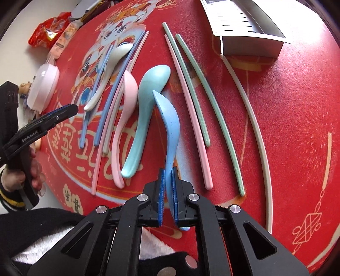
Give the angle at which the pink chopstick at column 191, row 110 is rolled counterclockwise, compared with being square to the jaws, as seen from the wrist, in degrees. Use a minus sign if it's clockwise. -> 13
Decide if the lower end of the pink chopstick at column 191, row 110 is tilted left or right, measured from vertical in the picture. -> right
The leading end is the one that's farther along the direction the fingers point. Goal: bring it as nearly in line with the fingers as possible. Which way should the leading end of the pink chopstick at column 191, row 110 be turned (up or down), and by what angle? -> turn it down by 64°
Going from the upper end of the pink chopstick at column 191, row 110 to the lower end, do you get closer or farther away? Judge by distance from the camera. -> closer
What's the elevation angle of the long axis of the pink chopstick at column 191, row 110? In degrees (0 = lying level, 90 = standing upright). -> 0°
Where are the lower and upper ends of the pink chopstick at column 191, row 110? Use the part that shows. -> column 210, row 189 and column 165, row 34
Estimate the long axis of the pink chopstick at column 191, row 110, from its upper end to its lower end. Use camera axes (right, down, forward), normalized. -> (0.20, 0.96, -0.21)
